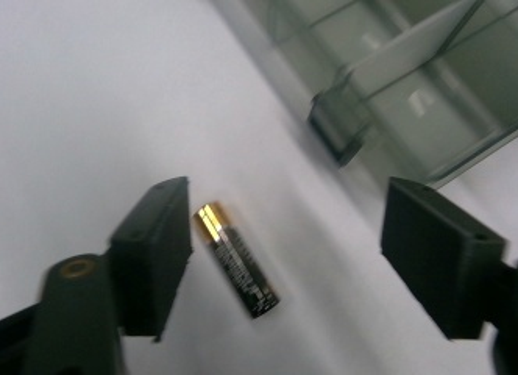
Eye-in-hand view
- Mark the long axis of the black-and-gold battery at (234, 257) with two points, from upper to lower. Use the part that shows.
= (202, 207) and (267, 310)
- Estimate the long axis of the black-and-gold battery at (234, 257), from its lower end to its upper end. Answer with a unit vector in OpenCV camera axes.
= (-0.56, -0.80, 0.22)
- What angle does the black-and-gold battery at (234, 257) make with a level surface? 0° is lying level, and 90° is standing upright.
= 0°
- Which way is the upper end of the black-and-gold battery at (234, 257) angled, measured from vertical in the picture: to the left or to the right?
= left
